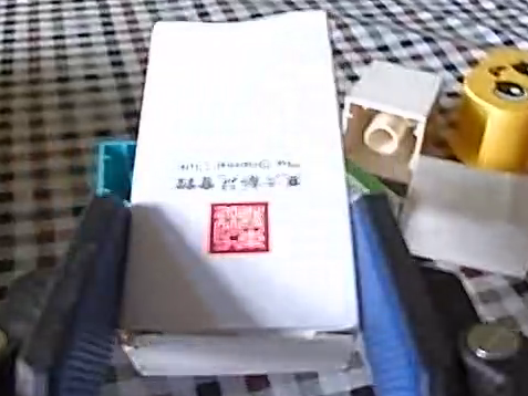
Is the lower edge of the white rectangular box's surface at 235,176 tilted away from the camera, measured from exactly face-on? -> no
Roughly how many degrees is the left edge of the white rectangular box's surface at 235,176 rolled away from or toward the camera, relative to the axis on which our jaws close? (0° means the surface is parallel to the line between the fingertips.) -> away by 5 deg
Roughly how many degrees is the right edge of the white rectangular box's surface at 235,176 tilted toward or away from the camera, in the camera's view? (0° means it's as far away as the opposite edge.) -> toward by 6 deg
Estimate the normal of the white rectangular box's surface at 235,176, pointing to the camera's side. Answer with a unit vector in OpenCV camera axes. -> (-0.05, -0.51, -0.86)
